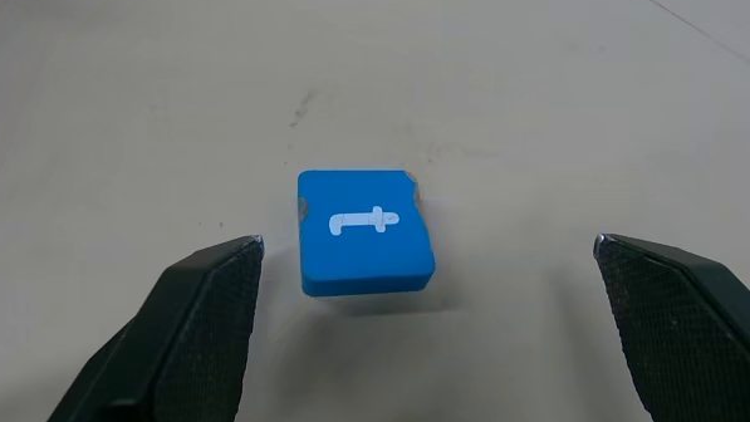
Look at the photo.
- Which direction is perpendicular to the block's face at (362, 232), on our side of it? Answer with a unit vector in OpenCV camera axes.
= x=0.13, y=-0.61, z=-0.78
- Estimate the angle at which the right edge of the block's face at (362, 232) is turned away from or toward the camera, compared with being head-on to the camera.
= Away by 8 degrees.
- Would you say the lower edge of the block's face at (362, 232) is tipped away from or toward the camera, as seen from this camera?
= Toward.
